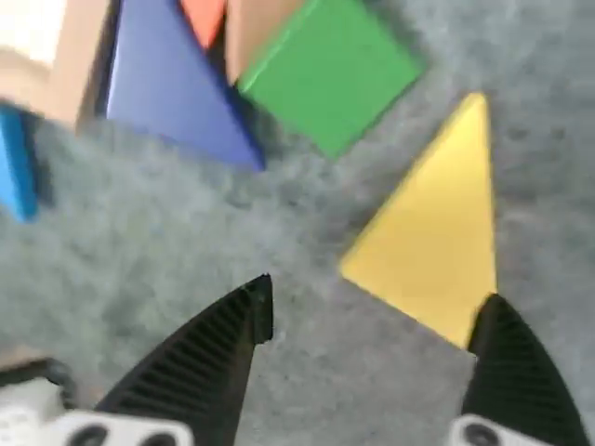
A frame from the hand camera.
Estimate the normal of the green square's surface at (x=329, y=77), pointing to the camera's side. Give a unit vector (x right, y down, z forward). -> x=0.14, y=0.60, z=-0.79
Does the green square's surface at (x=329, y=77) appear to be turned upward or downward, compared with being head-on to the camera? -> down
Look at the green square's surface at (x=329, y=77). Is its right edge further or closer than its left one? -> further
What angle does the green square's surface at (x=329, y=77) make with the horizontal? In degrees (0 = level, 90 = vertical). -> 14°
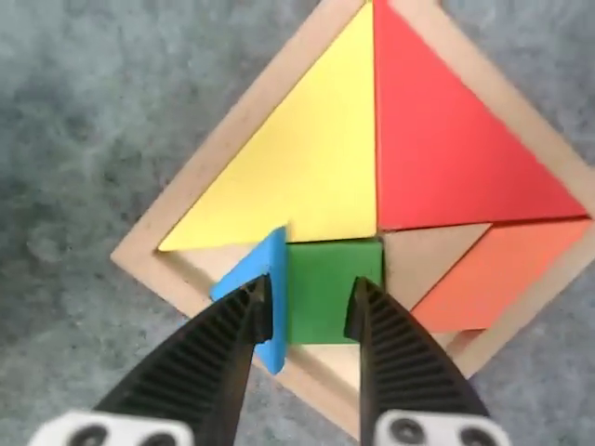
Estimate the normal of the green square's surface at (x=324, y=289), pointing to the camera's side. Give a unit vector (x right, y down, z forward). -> x=0.02, y=0.22, z=-0.97
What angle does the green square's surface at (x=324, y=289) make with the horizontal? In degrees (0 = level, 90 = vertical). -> 2°
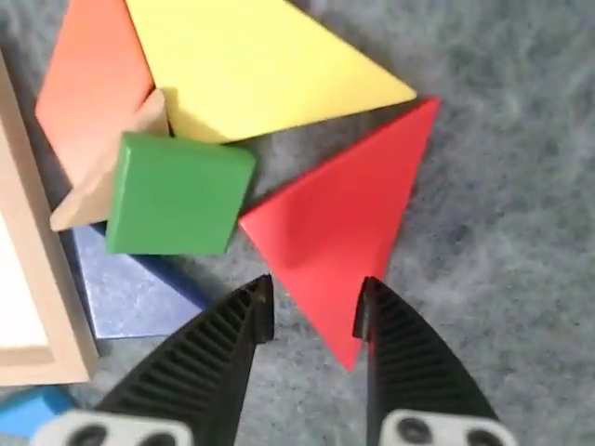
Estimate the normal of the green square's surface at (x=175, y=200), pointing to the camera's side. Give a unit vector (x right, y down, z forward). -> x=0.41, y=0.54, z=-0.74
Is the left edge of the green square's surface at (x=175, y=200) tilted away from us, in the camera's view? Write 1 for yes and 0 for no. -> 0
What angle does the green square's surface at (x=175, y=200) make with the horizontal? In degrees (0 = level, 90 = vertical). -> 28°
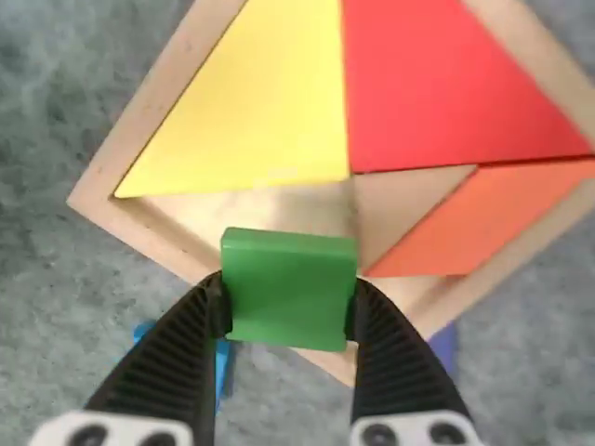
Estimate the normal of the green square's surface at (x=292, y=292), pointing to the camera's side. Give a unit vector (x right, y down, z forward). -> x=-0.09, y=0.45, z=-0.89
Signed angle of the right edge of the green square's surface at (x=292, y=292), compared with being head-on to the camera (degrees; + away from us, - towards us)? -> -7
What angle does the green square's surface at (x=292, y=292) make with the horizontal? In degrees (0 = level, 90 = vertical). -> 3°
